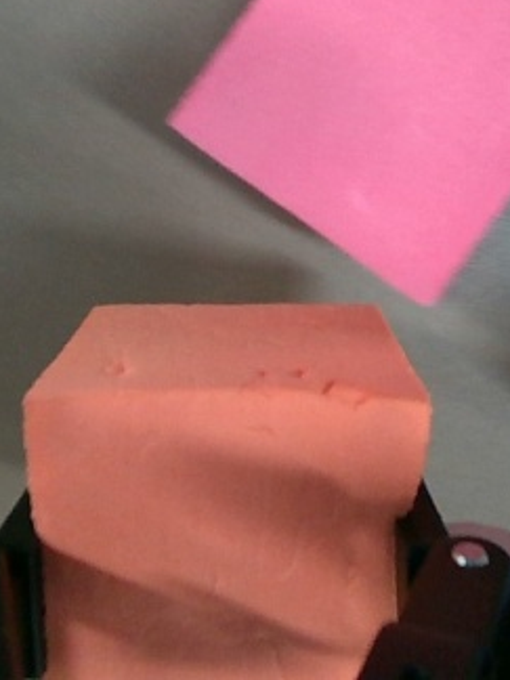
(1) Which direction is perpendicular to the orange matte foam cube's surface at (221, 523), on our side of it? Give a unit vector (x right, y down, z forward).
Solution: x=0.02, y=0.35, z=-0.94
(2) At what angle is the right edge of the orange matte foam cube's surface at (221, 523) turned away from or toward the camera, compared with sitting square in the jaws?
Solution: Away by 3 deg.
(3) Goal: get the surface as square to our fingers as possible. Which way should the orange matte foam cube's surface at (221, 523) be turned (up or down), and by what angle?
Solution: Turn it up by 2 deg.
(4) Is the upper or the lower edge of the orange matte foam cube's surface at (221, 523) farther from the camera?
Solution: Lower.
